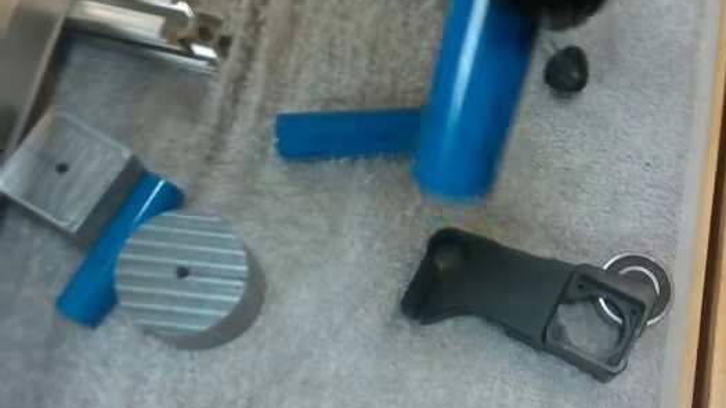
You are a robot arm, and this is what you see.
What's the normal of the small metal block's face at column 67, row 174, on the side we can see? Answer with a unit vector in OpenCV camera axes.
x=-0.10, y=-0.33, z=-0.94
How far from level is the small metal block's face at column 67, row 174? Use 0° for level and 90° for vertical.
0 deg
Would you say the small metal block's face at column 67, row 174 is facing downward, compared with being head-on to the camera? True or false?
False
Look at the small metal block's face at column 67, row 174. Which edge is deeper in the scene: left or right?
Left
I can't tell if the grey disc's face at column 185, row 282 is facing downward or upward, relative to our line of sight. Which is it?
Up
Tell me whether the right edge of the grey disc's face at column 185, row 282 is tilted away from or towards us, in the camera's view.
Towards
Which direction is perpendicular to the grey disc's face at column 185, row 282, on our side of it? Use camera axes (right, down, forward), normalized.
x=-0.09, y=-0.33, z=-0.94
